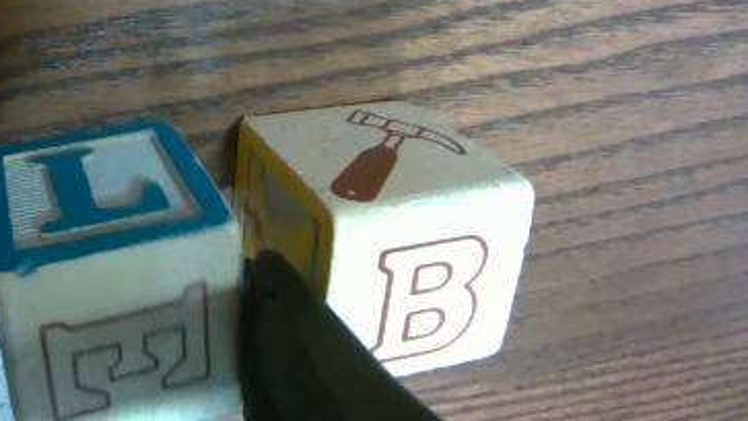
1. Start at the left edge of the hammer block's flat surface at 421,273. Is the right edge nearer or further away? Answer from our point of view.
Further away
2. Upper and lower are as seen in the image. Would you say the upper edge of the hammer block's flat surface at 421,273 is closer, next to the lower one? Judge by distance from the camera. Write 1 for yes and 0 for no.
1
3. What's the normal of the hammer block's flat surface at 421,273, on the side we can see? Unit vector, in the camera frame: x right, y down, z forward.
(0.53, 0.50, -0.69)
